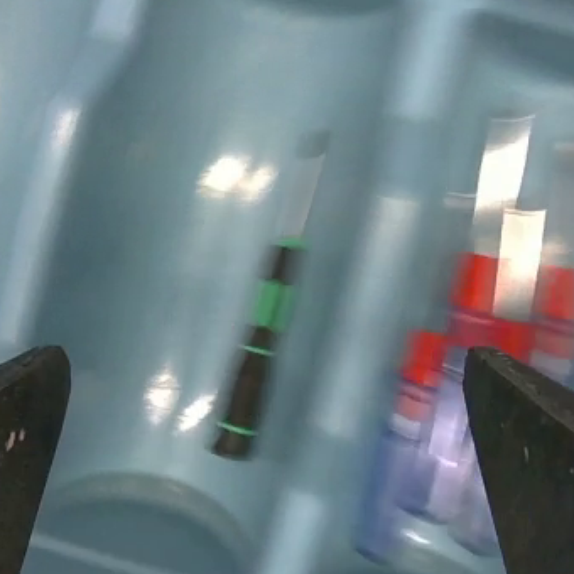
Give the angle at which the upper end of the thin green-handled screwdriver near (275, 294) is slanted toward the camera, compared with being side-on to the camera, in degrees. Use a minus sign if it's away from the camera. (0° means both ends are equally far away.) -2
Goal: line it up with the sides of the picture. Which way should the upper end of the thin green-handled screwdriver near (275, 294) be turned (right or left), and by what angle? Turn it 15 degrees left.
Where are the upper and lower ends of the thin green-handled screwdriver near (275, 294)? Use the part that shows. (318, 129) and (232, 459)
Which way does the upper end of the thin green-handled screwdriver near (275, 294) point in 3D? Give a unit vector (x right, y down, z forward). [0.25, -0.97, 0.04]
